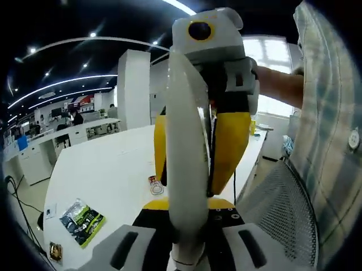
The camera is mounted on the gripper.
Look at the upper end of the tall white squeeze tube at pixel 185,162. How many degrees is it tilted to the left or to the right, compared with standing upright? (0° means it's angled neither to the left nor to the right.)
Left by 3 deg.
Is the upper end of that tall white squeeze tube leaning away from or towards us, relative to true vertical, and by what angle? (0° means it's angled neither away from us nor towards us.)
Away by 18 deg.
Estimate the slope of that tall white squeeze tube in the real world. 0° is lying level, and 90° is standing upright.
72 deg.
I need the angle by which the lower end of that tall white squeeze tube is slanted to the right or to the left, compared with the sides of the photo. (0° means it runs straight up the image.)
Right by 3 deg.
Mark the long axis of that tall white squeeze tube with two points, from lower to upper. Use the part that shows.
192,270 and 179,51
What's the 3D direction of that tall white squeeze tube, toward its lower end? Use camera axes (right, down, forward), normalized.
x=0.06, y=1.00, z=-0.05
